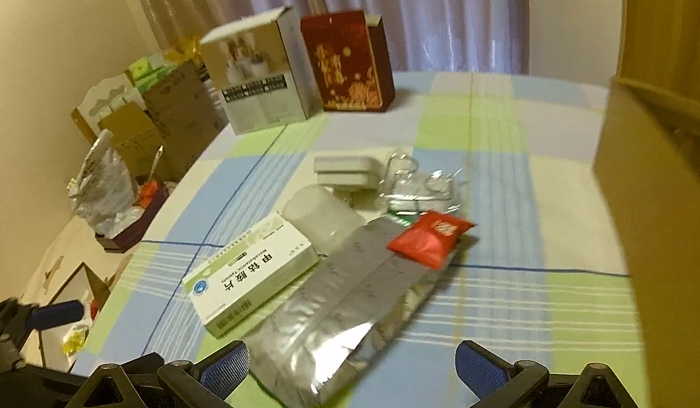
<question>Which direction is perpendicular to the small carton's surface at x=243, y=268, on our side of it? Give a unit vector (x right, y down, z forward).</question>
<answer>[-0.18, -0.73, -0.66]</answer>
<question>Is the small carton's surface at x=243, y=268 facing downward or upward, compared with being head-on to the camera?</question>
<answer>Up.</answer>
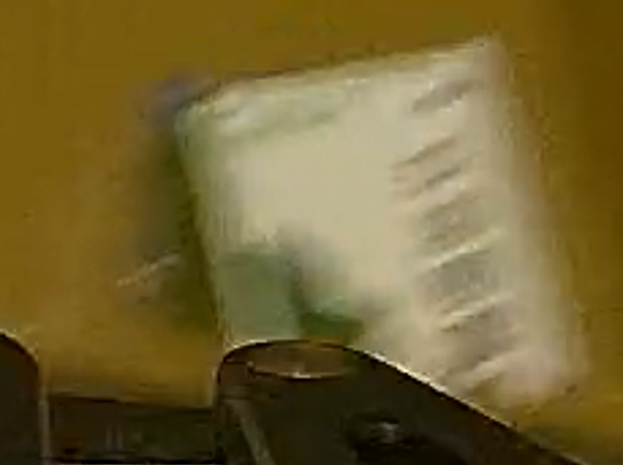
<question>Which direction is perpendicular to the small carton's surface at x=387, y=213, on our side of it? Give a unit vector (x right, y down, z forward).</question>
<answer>[0.36, -0.35, -0.86]</answer>
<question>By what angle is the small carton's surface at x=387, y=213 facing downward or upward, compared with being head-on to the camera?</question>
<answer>23 deg up.</answer>
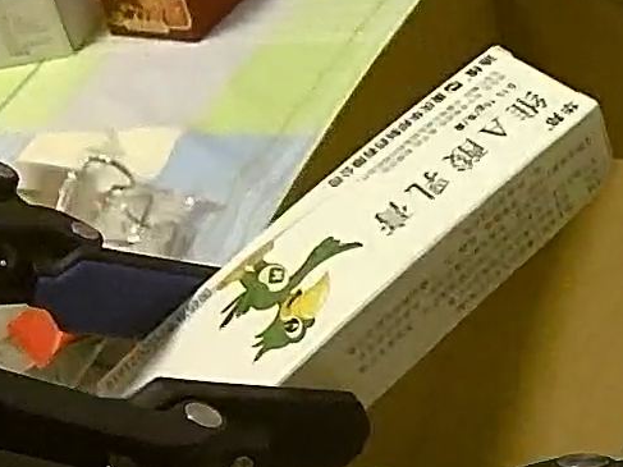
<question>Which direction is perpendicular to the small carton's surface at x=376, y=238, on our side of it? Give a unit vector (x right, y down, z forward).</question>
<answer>[-0.39, -0.63, -0.67]</answer>
